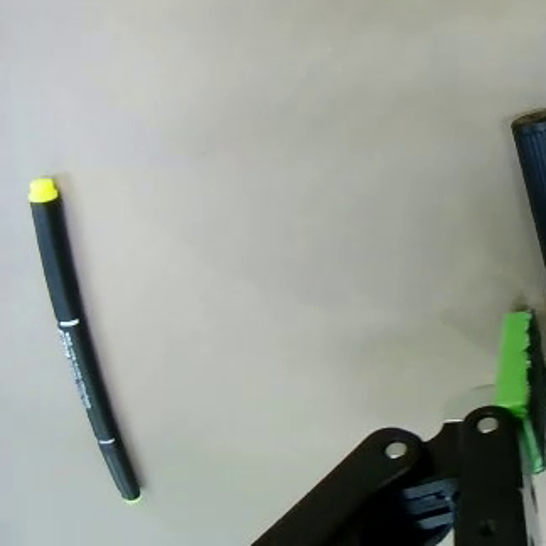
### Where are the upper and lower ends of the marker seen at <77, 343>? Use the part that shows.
<43, 178> and <133, 501>

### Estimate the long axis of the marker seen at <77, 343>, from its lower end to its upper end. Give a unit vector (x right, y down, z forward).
x=-0.07, y=-0.90, z=-0.44

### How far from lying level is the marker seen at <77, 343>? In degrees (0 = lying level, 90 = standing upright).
1°

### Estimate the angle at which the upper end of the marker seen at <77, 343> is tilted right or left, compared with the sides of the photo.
Left by 16°

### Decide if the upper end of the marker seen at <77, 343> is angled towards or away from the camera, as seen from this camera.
Towards

